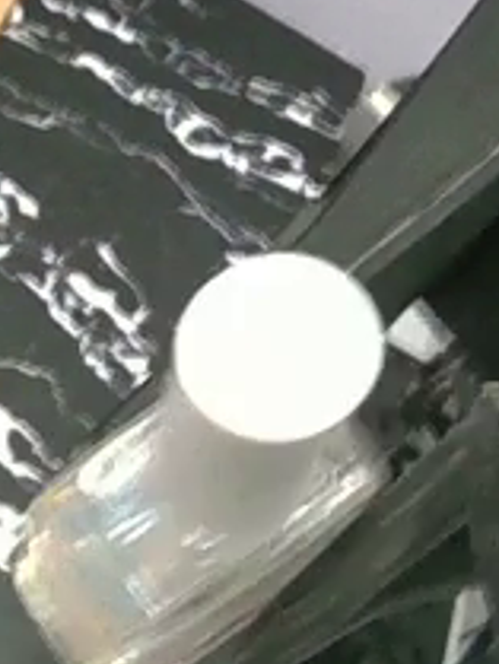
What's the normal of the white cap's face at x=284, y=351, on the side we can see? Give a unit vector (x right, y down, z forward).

x=0.17, y=-0.30, z=-0.94

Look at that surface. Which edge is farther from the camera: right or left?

right

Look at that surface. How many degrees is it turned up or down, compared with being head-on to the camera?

17° up

